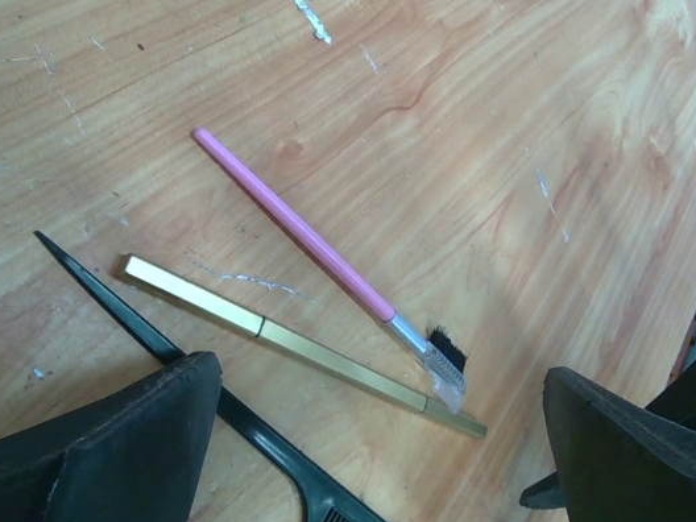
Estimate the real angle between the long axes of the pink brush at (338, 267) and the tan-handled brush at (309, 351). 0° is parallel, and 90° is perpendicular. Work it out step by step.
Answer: Ends: right (471, 397); left (197, 129)
Axis, left to right (right, down, forward): x=0.63, y=0.63, z=0.45
Other ends: right (485, 435); left (126, 262)
Other axis, left to right: x=0.71, y=0.45, z=0.54
Result: 12 deg
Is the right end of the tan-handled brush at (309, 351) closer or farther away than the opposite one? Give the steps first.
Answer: Ends: right (485, 435); left (126, 262)
Axis, left to right (right, down, forward): x=0.71, y=0.45, z=0.54
Result: farther away
